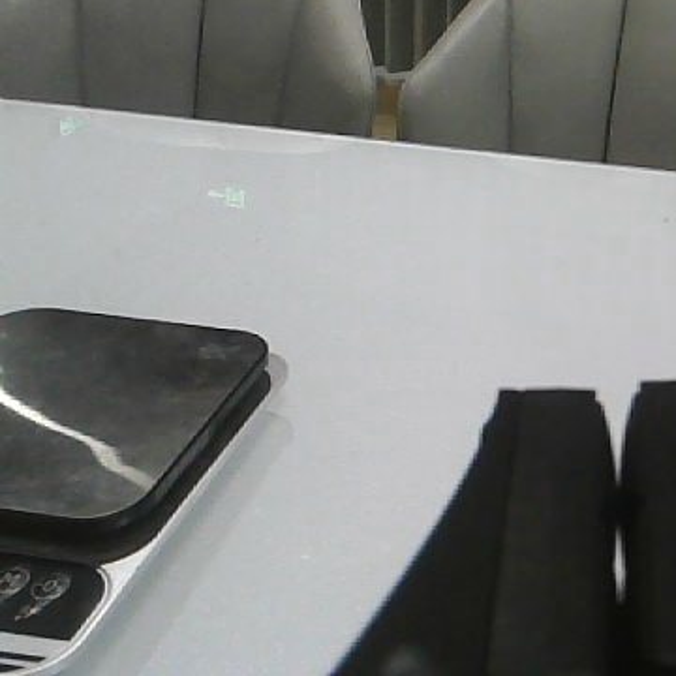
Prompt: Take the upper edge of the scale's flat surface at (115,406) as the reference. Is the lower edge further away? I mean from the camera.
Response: No

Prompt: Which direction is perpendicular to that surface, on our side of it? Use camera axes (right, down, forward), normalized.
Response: (-0.03, -0.87, -0.49)

